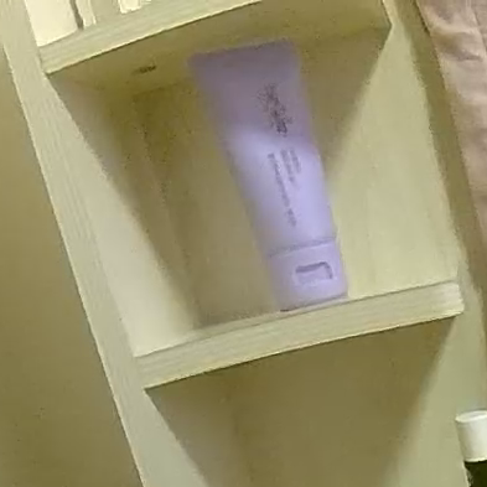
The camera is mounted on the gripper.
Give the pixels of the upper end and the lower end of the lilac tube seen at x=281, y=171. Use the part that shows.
x=241, y=42 and x=319, y=302
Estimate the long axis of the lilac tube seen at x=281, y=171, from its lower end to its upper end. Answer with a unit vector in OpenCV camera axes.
(-0.28, -0.95, 0.12)
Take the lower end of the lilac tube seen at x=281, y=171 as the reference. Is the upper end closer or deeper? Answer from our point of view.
Deeper
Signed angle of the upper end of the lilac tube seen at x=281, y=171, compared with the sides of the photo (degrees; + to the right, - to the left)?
-17
